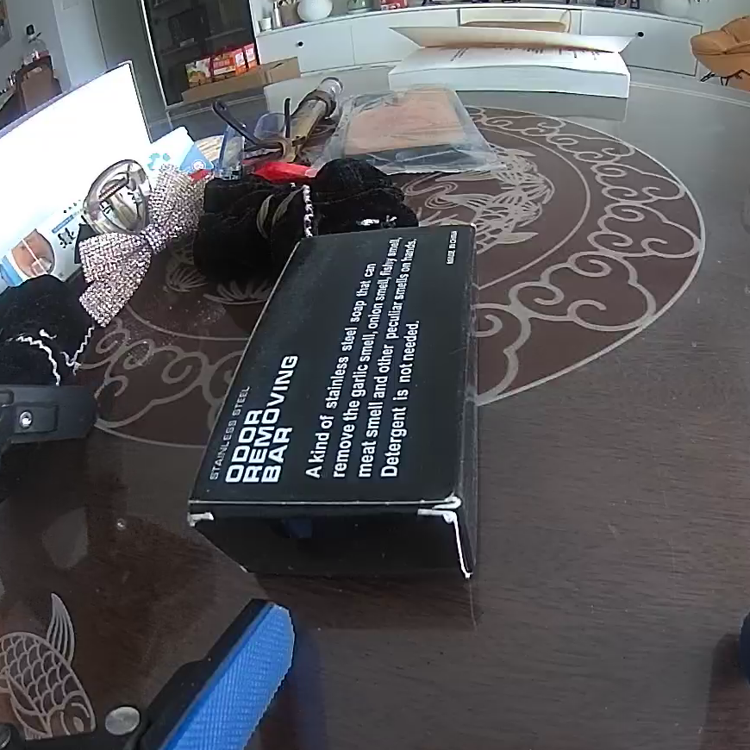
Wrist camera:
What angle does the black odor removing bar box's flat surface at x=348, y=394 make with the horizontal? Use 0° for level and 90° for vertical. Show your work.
Normal (right, down, forward): x=-0.19, y=-0.70, z=-0.68
Up: x=-0.19, y=-0.71, z=-0.68
Result: 0°
